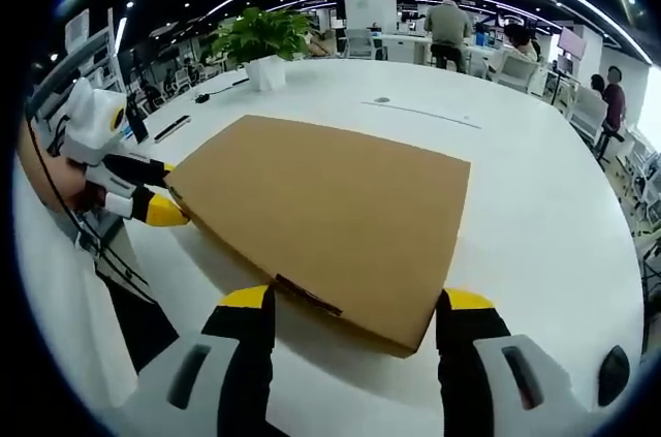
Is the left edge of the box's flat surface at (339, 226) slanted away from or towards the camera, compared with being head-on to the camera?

away from the camera

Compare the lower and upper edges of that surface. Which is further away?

the upper edge

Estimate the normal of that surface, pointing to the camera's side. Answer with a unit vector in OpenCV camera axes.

[-0.16, -0.59, -0.79]

